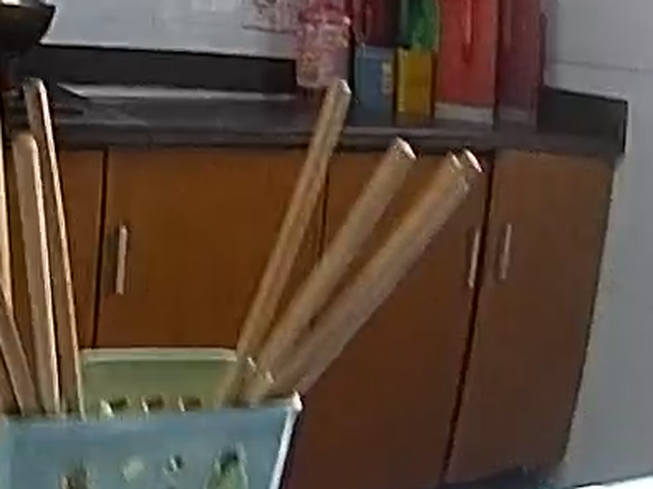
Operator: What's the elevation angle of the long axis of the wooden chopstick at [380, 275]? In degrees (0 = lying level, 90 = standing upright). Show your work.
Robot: Ends: lower [283, 389]; upper [472, 157]
Axis, upper to lower (right, down, forward): [-0.63, 0.75, 0.22]
Up: [0.14, -0.97, -0.19]
Result: 59 degrees
